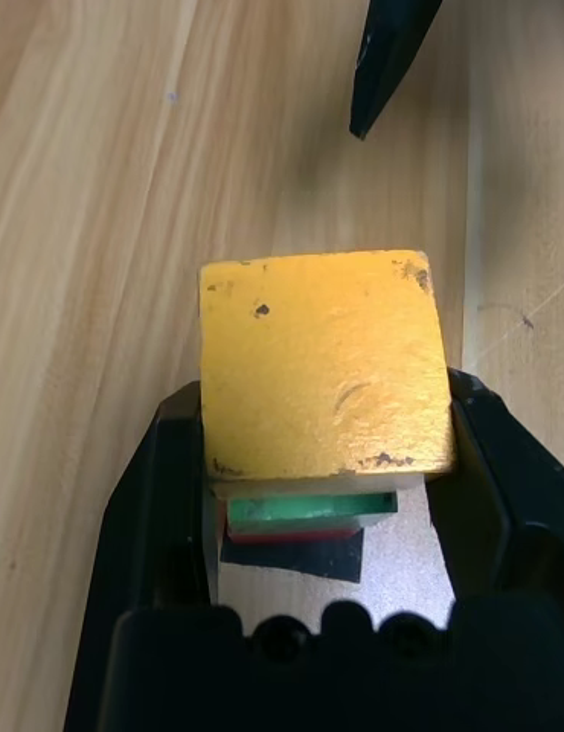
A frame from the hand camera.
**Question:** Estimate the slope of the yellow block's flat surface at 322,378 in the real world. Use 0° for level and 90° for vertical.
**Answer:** 4 degrees

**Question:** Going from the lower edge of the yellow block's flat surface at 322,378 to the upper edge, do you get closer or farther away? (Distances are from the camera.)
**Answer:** Farther away

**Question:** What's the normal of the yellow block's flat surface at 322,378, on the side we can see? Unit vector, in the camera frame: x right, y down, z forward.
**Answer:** [-0.01, -0.36, -0.93]

